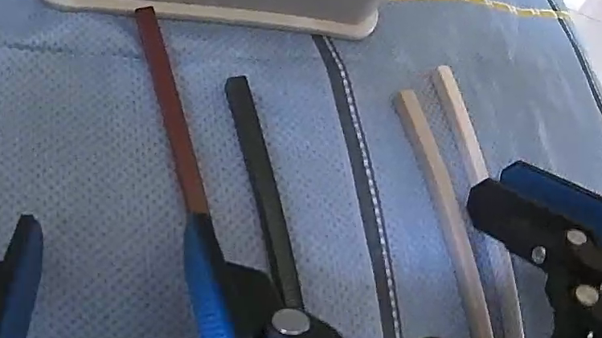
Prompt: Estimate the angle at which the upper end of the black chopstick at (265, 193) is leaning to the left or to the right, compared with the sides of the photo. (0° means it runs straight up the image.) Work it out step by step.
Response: Ends: upper (233, 77); lower (292, 310)
Result: 14° to the left

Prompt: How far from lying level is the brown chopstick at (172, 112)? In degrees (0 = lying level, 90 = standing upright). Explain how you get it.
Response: Ends: upper (142, 9); lower (200, 216)
Axis, lower to upper (right, down, forward): (-0.33, -0.91, 0.25)
Up: (0.40, -0.36, -0.84)
Result: 1°

